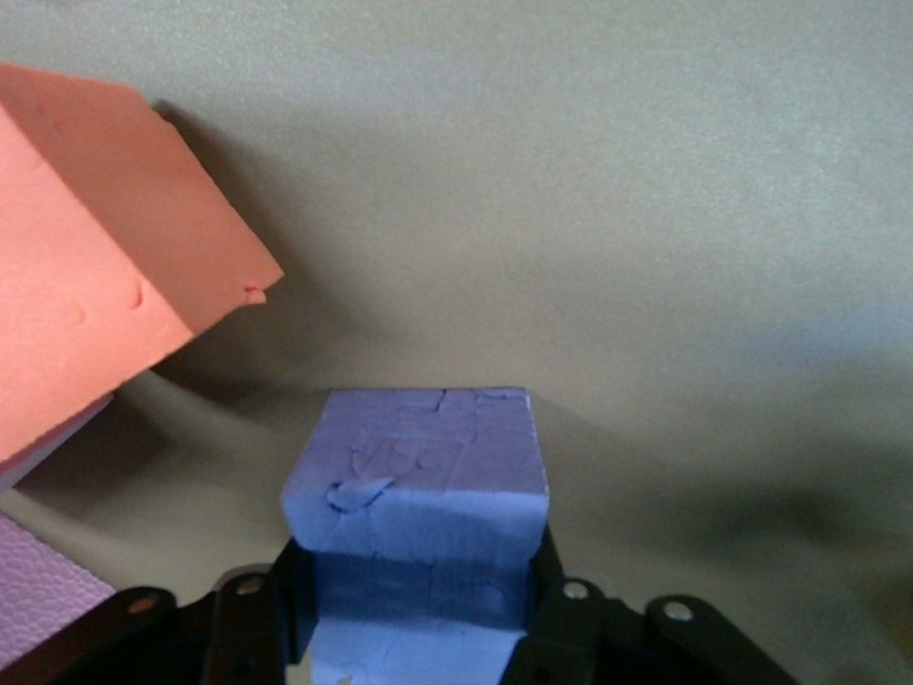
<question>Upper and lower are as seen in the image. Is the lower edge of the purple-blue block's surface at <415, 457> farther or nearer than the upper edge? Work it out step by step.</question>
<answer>Normal (right, down, forward): (-0.01, -0.94, -0.34)
Result: nearer</answer>
